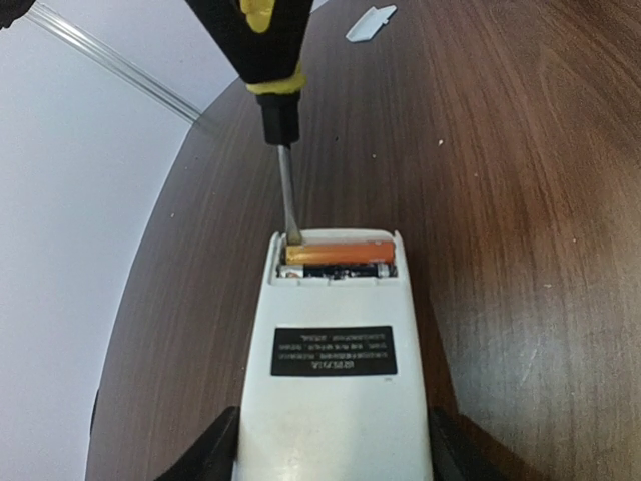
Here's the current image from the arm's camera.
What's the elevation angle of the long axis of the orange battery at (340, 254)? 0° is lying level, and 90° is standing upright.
38°

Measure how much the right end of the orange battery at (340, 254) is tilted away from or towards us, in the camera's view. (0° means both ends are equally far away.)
Towards us by 1°

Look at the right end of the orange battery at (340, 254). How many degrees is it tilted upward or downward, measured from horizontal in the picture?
Upward by 3°

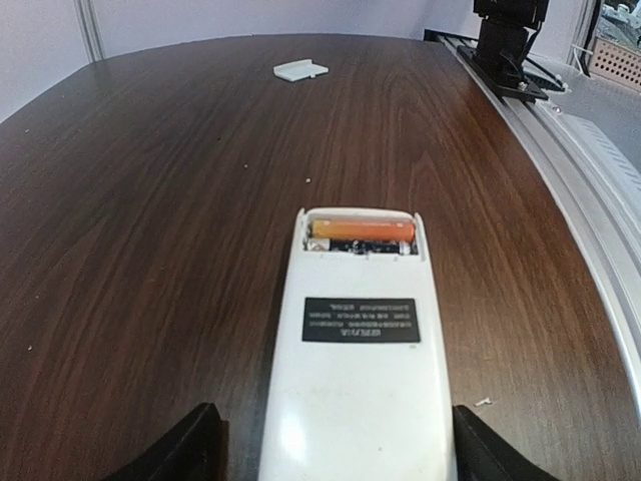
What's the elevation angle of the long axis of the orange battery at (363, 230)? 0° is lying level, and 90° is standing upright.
3°

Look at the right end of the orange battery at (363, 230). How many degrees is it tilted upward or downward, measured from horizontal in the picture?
Downward by 2°

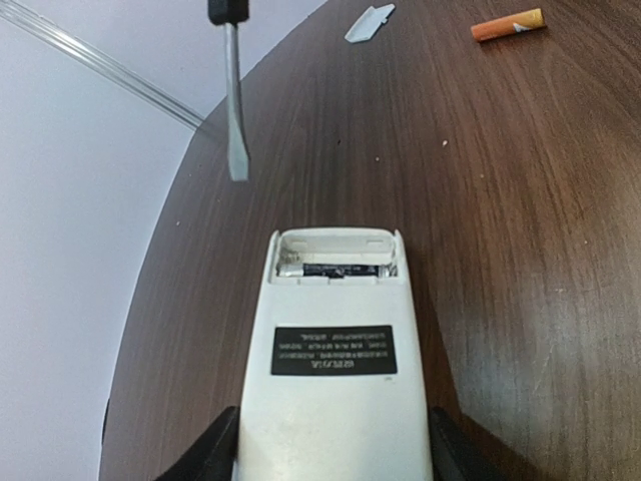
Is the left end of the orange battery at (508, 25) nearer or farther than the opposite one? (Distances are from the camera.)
Farther

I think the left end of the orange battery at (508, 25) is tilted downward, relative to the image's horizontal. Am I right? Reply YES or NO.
YES

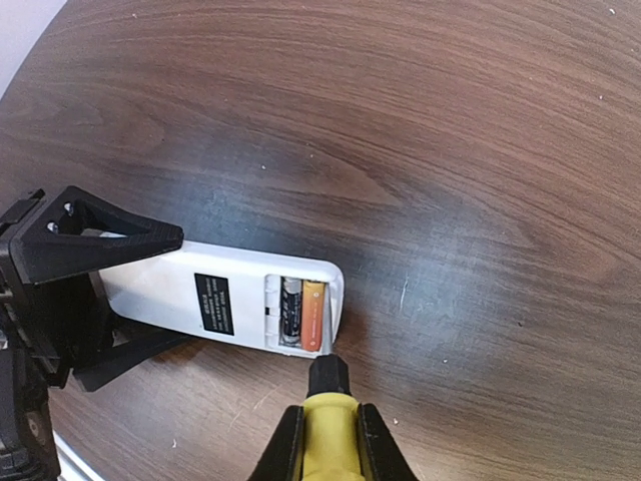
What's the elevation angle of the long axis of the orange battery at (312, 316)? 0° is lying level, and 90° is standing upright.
38°

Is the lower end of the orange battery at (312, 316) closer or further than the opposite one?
Further

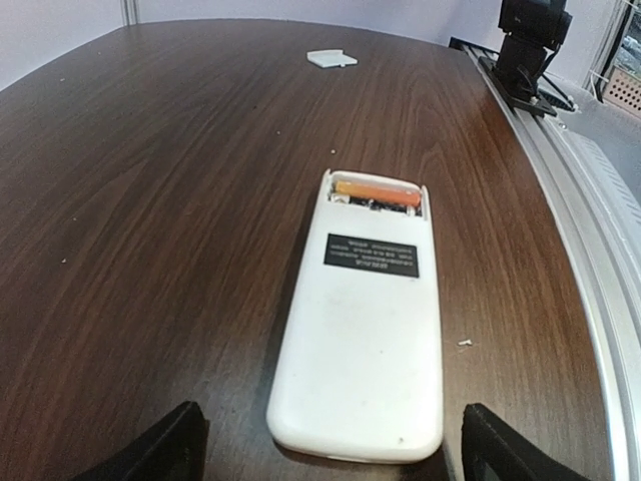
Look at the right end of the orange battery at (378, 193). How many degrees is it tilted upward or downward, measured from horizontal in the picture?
Downward by 9°

